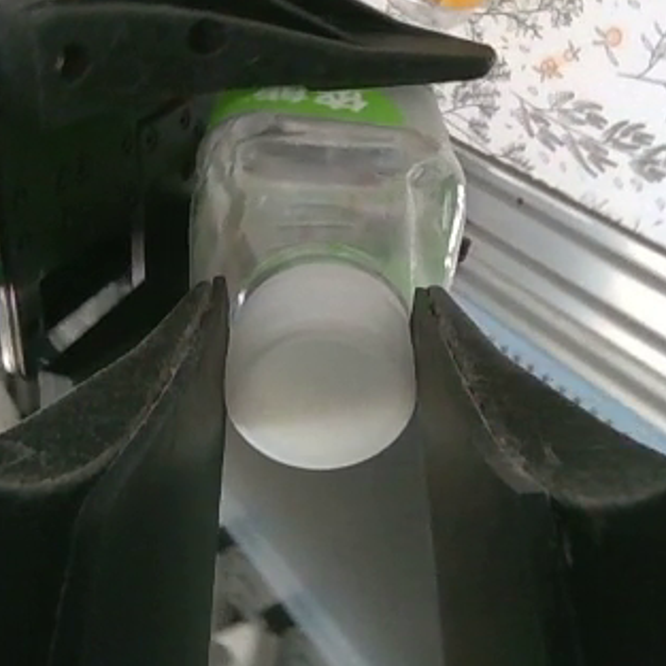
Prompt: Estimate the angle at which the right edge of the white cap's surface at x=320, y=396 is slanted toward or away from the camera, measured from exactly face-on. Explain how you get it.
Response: Normal (right, down, forward): x=0.01, y=0.52, z=-0.86
Result: 0 deg

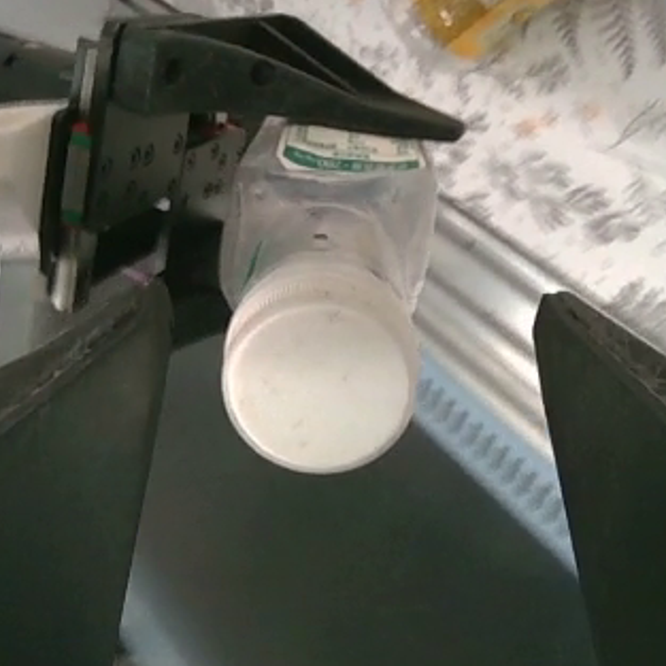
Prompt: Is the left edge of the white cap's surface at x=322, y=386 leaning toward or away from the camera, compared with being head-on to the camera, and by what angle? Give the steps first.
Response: Normal (right, down, forward): x=-0.06, y=0.32, z=-0.94
Result: 5 deg away

